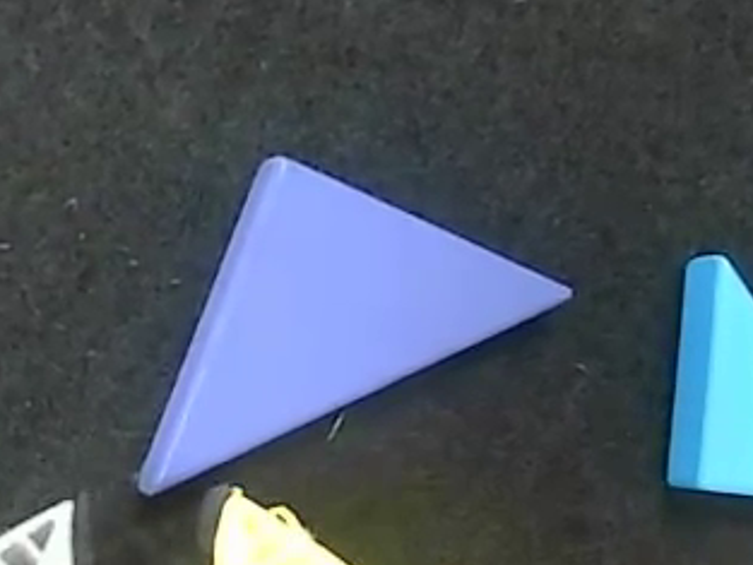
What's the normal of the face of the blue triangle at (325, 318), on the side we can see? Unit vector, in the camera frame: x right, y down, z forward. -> (0.36, -0.04, -0.93)
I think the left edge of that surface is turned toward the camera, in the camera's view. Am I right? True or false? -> True
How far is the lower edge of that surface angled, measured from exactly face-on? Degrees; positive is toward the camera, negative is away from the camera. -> 1
